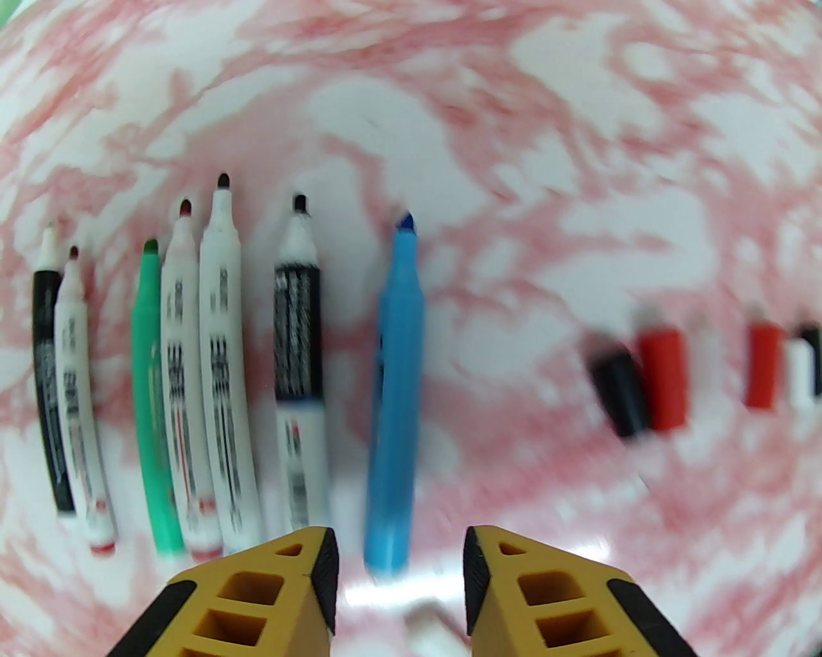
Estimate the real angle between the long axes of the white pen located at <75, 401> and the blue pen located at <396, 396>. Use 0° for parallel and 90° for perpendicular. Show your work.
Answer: Ends: lower <107, 553>; upper <73, 246>
Axis, upper to lower (right, down, forward): [0.11, 0.99, -0.07]
Other ends: upper <406, 213>; lower <385, 576>
Other axis, lower to upper: [0.05, -0.99, 0.09]
Result: 9°
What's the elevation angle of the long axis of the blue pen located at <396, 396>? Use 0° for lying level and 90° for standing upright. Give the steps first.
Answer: Ends: upper <406, 213>; lower <385, 576>
Axis, lower to upper (right, down, forward): [0.05, -0.99, 0.09]
Up: [0.02, -0.06, -1.00]
Result: 2°
